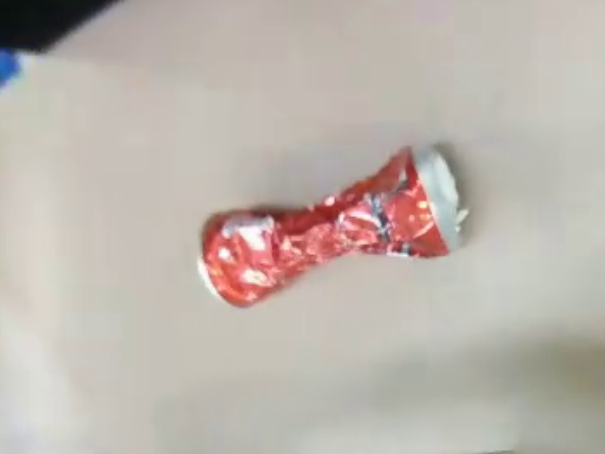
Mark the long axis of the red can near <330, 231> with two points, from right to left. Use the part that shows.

<463, 197> and <199, 271>

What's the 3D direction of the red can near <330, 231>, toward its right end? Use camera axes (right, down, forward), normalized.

(0.82, -0.24, -0.51)

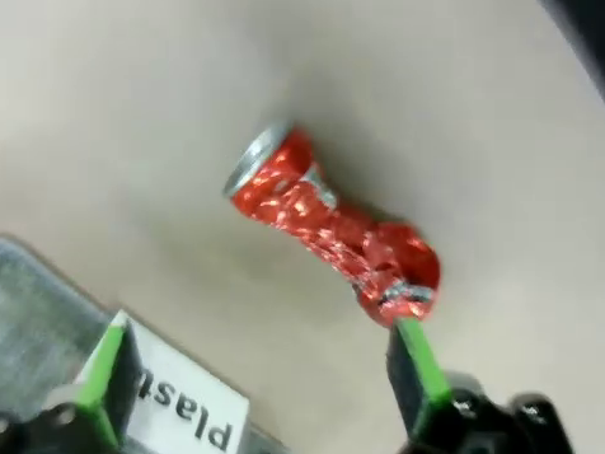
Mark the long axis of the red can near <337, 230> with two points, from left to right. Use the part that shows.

<242, 153> and <432, 308>

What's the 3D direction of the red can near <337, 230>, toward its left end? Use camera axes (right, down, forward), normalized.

(-0.74, -0.58, -0.34)

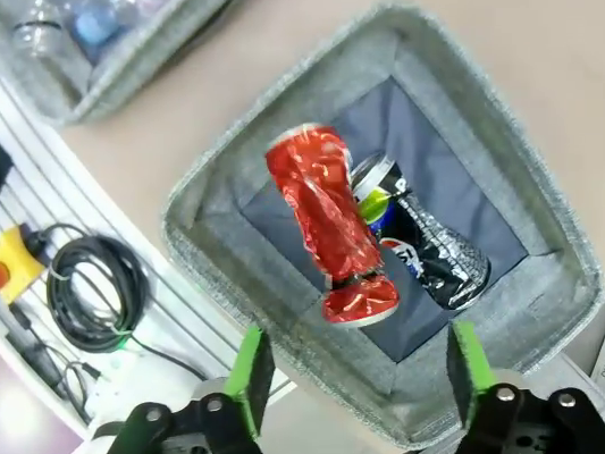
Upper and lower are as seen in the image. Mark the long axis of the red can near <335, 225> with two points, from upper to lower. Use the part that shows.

<298, 126> and <372, 323>

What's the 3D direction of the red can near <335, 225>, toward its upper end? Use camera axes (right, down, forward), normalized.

(-0.35, -0.94, 0.03)

